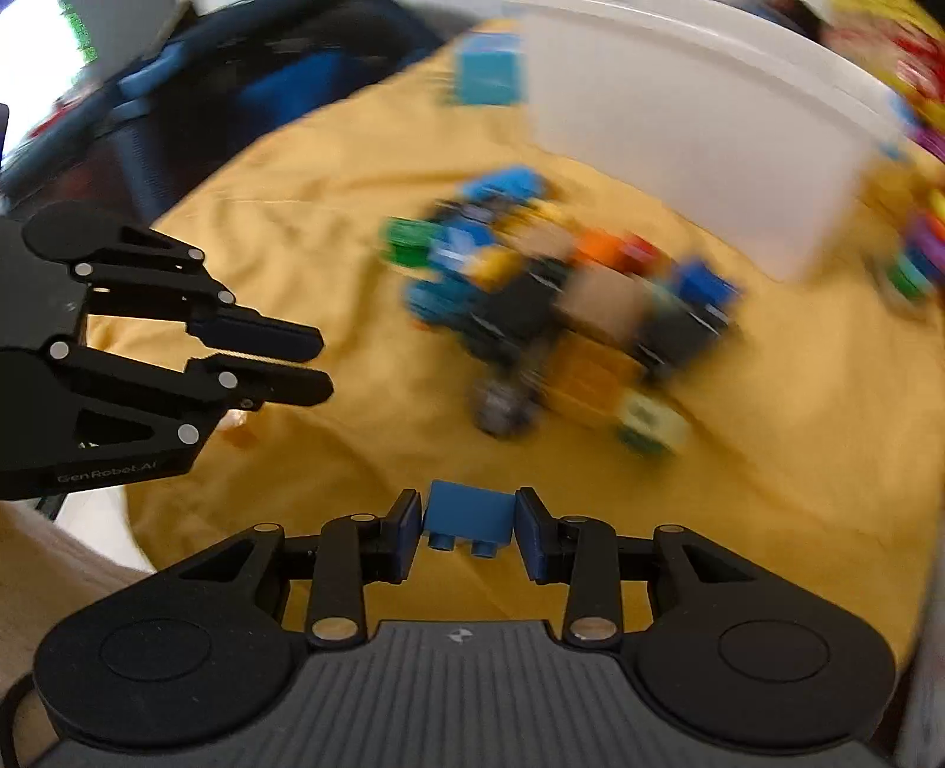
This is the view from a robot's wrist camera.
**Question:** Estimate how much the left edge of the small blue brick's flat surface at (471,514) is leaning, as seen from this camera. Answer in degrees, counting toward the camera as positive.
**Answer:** 1

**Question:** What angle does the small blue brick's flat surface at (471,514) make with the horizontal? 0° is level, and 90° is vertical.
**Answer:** 15°

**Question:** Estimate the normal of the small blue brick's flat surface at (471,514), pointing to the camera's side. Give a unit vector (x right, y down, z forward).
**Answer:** x=0.02, y=-0.28, z=-0.96

